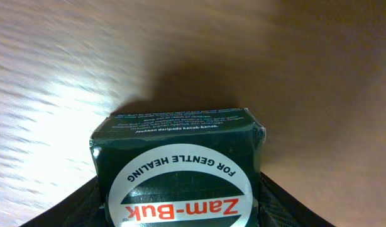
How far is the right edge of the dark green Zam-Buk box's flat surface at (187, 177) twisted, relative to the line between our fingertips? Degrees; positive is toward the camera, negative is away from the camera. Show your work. Normal (right, down, forward): [0.10, 0.24, -0.97]
Line between the fingertips: [1.00, 0.01, 0.04]
Result: -3
